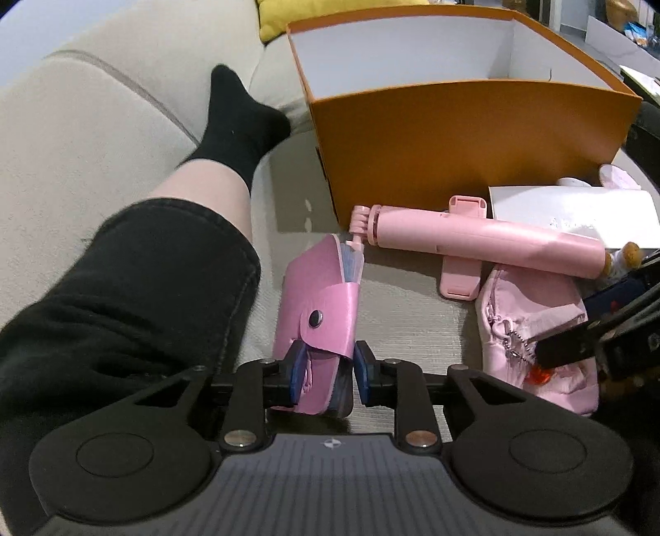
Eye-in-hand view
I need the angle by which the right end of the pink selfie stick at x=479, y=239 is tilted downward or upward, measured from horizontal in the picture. 9 deg down
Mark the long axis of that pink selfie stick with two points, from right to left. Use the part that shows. x=605, y=264 and x=350, y=222
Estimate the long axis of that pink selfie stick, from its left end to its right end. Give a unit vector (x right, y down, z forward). [0.91, 0.15, -0.40]
